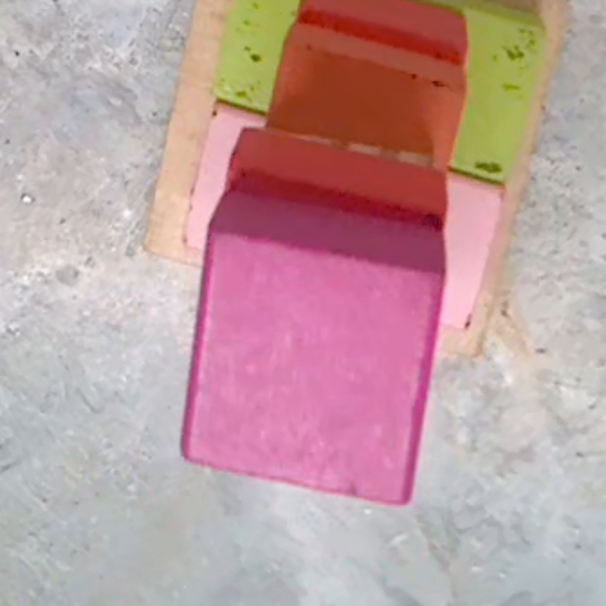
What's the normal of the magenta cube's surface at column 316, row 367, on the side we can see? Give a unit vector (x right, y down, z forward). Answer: x=-0.08, y=0.36, z=-0.93
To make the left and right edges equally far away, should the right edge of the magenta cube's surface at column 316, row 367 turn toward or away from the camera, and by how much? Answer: turn it away from the camera by 4 degrees
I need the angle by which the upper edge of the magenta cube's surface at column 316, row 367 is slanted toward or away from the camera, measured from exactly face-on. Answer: toward by 24 degrees
